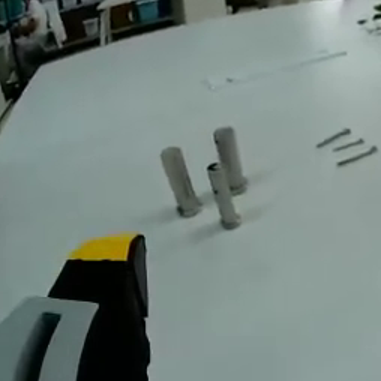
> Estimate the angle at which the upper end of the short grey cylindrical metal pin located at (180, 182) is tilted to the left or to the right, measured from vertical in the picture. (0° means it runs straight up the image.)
to the left by 19°
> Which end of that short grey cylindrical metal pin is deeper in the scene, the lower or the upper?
the lower end
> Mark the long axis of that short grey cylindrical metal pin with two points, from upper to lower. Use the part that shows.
(169, 147) and (192, 215)
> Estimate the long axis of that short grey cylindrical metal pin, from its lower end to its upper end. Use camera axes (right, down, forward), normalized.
(-0.25, -0.76, -0.60)
